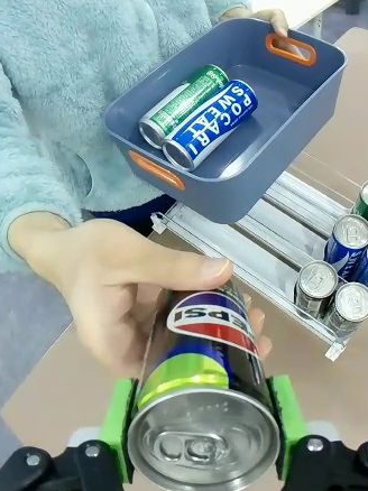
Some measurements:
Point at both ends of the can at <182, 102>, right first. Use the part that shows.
<222, 69> and <142, 137>
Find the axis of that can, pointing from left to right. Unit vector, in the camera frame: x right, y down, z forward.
(0.67, -0.71, 0.20)
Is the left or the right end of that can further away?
right
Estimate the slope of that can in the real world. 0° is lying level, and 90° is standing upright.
0 degrees
